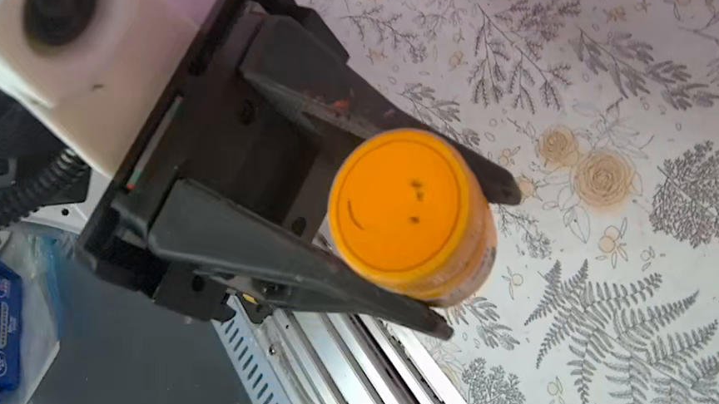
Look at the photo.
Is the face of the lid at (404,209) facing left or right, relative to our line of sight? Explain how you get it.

Normal (right, down, forward): [-0.23, -0.19, -0.95]
Result: left

